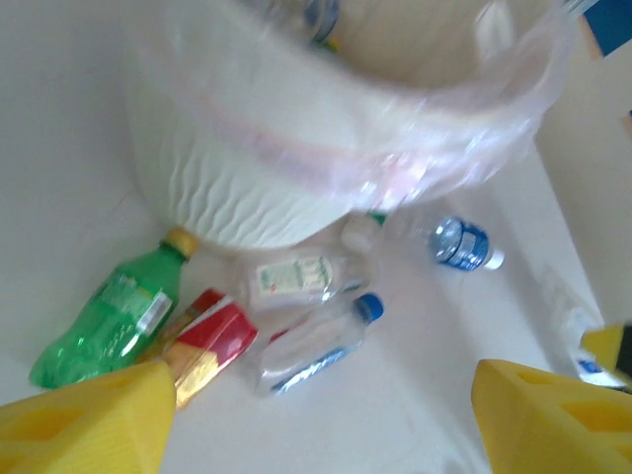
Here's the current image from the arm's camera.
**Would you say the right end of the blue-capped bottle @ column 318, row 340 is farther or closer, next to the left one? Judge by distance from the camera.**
Farther

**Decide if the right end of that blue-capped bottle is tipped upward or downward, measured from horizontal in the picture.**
Up

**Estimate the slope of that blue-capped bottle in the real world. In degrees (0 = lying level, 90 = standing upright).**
3 degrees

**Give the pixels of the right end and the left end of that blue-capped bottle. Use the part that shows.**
column 378, row 297 and column 254, row 385

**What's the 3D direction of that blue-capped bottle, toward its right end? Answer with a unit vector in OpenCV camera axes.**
[0.74, -0.37, 0.56]

